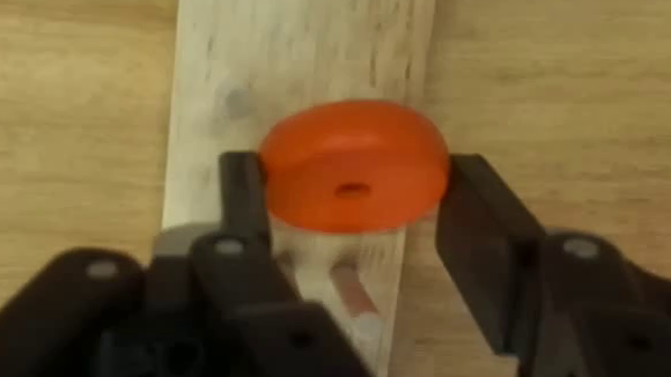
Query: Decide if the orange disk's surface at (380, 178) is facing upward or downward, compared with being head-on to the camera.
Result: Down
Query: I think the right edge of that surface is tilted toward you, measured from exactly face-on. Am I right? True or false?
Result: False
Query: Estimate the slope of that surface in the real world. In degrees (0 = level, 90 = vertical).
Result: 30 degrees
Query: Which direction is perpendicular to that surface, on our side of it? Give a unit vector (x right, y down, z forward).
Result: x=0.09, y=0.71, z=-0.70
